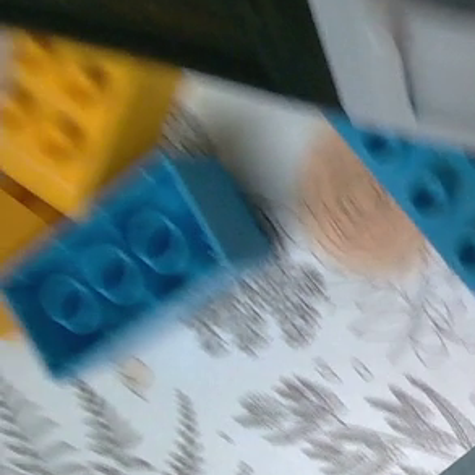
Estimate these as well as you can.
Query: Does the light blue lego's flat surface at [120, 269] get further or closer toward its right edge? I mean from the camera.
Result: Closer.
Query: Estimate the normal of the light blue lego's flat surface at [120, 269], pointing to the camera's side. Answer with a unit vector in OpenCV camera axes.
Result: [-0.54, 0.13, -0.83]
